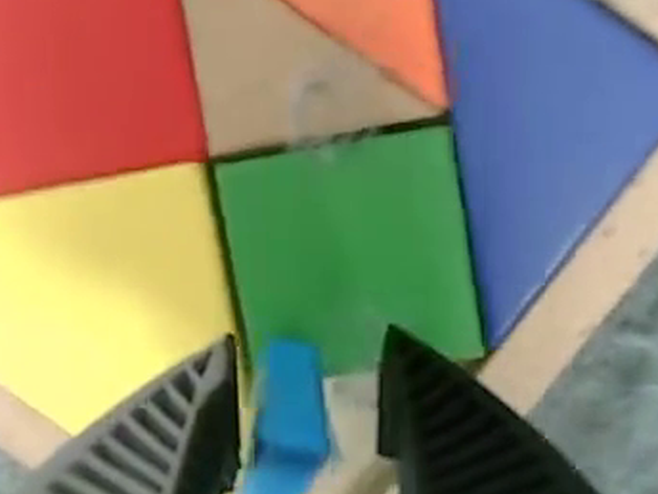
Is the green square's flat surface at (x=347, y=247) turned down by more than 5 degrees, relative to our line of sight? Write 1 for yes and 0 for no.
1
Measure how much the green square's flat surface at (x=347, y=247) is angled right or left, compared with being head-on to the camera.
left by 3 degrees
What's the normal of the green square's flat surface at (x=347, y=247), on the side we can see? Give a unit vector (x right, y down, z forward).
x=-0.07, y=0.23, z=-0.97
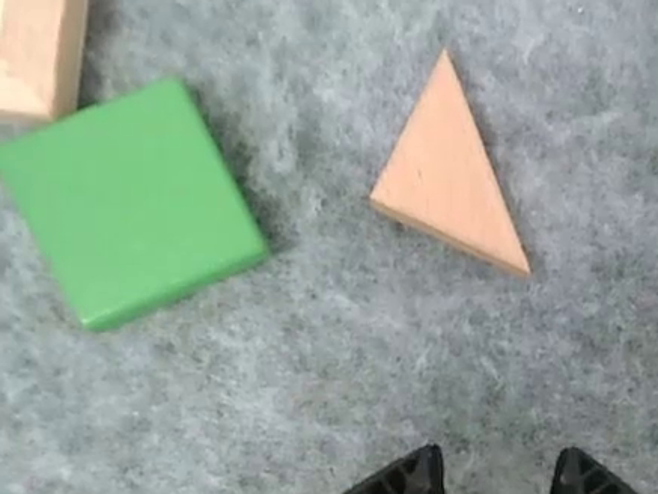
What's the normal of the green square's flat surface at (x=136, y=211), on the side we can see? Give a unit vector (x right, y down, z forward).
x=0.02, y=-0.15, z=-0.99
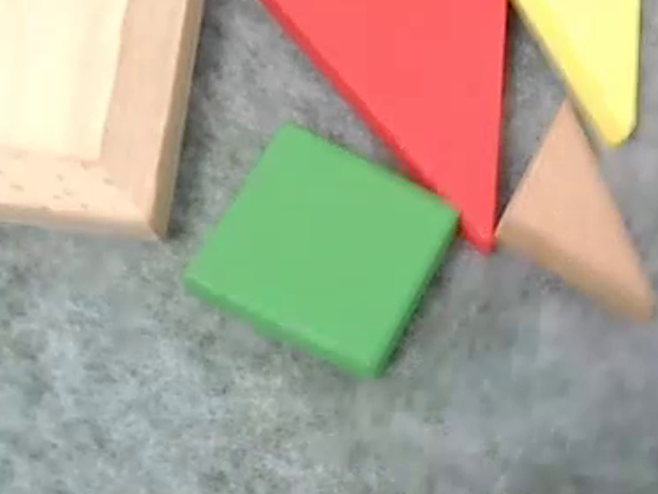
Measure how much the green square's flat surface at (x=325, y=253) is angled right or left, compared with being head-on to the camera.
left by 4 degrees
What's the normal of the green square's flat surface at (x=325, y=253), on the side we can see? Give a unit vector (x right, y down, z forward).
x=-0.06, y=-0.39, z=-0.92
